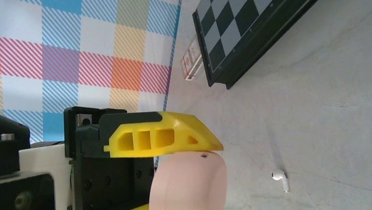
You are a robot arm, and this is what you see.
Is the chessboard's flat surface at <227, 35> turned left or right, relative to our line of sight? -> left
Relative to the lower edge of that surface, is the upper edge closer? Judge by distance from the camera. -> no
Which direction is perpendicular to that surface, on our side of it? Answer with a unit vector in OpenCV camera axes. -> (-0.89, -0.09, -0.44)
